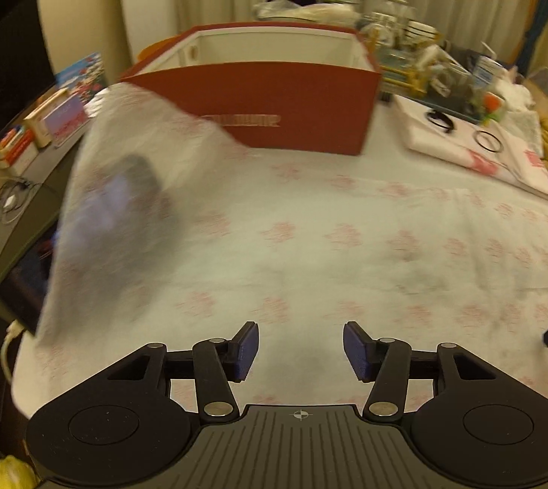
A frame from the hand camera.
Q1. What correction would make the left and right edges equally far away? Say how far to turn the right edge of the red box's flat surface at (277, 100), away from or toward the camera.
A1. turn it away from the camera by 6°

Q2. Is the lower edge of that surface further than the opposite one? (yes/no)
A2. yes

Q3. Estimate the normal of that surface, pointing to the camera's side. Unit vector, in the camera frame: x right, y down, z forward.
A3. x=-0.09, y=0.82, z=-0.56

